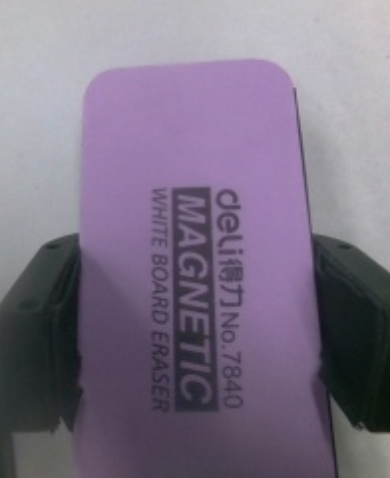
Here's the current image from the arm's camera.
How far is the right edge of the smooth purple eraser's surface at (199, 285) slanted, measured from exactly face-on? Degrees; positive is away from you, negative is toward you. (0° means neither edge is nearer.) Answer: 1
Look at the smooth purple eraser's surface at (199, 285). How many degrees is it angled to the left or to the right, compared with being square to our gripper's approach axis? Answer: to the left by 7°
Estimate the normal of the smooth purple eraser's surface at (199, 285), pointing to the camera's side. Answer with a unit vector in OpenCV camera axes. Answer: (0.00, -0.21, -0.98)
